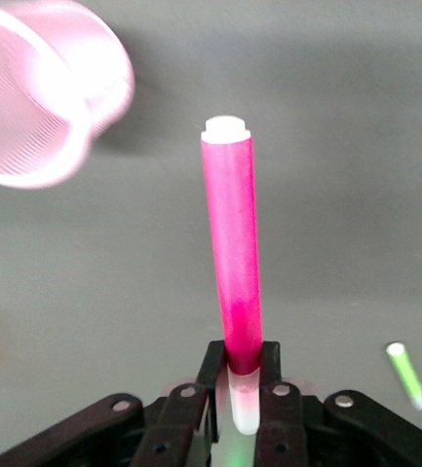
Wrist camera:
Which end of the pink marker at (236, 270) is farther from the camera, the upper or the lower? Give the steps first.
Ends: upper (221, 116); lower (251, 433)
Axis, lower to upper (right, down, forward): (-0.11, -0.87, -0.48)
Result: Lower.
